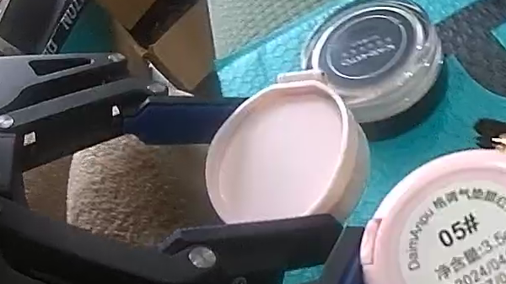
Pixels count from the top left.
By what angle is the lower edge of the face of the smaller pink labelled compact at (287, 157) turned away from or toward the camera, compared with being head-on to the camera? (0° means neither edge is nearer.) Toward by 25 degrees
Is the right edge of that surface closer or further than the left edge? Closer
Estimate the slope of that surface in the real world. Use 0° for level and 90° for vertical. 10 degrees
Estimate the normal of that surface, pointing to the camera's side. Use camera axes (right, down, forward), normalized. x=-0.39, y=-0.43, z=-0.81
